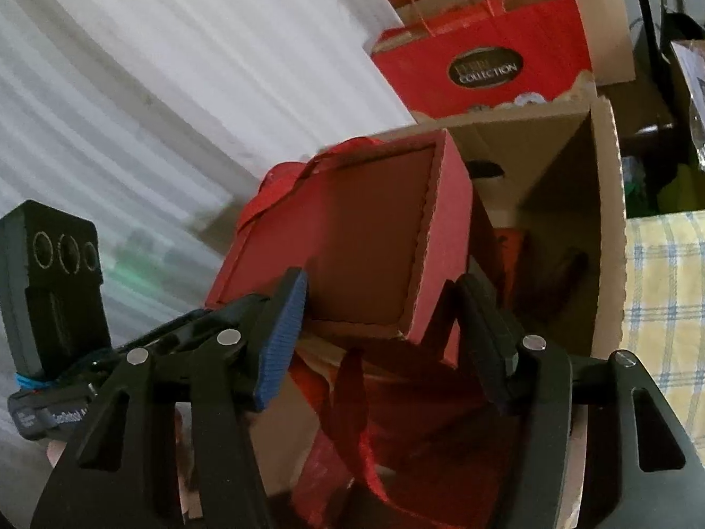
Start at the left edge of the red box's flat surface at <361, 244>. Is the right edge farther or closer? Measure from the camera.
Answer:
Closer
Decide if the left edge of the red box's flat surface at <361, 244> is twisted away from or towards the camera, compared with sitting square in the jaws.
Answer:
Away
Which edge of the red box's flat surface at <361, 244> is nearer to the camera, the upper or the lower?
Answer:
Lower
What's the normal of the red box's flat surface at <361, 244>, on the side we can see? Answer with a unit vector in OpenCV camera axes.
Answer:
x=-0.58, y=-0.41, z=-0.70
